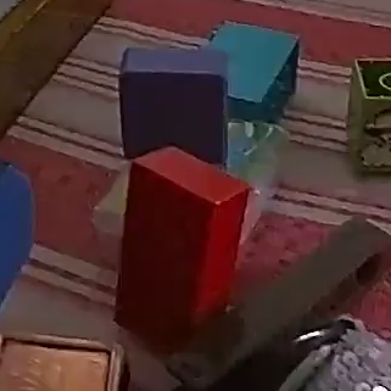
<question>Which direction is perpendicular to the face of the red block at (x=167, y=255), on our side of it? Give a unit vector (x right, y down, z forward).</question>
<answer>[-0.55, 0.29, -0.78]</answer>
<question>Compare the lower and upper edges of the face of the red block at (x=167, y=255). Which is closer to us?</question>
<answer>upper</answer>
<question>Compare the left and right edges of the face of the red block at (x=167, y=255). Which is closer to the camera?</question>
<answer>right</answer>
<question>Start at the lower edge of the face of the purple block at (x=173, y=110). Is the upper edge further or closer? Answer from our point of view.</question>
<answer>closer</answer>
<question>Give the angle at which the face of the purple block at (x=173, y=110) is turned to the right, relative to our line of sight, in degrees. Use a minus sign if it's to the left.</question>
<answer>-7</answer>
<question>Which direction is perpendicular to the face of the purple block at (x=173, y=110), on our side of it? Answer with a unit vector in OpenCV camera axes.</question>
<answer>[-0.08, 0.62, -0.78]</answer>
